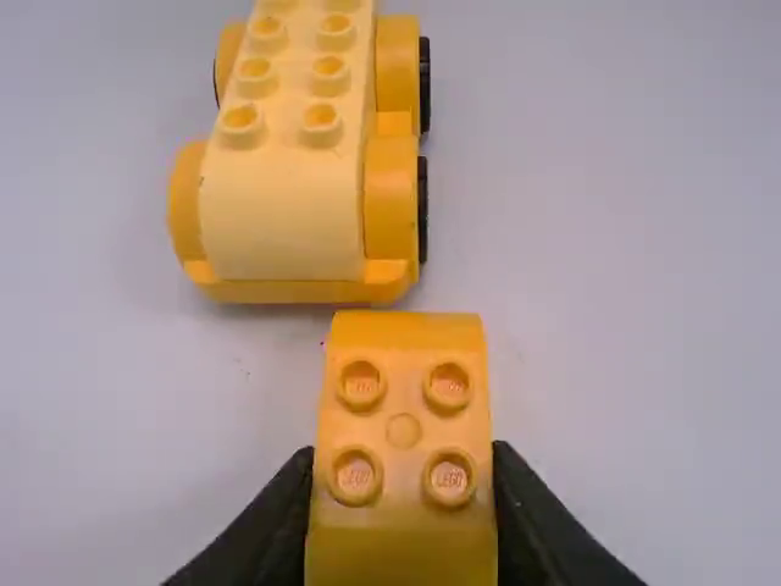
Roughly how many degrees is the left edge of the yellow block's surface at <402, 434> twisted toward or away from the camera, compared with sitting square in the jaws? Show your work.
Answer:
Normal (right, down, forward): [-0.06, -0.45, -0.89]
Line between the fingertips: [1.00, -0.01, -0.03]
Result: 2 degrees away
